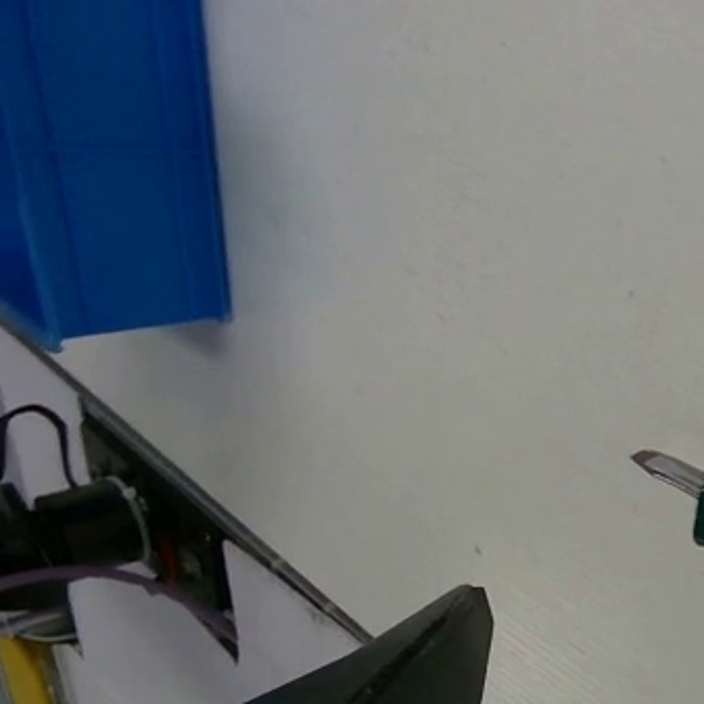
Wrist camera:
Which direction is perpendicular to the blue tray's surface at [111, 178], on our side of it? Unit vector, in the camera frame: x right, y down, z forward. x=0.57, y=0.31, z=-0.76
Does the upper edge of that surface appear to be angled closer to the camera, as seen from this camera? yes
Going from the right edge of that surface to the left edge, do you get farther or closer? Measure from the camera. closer
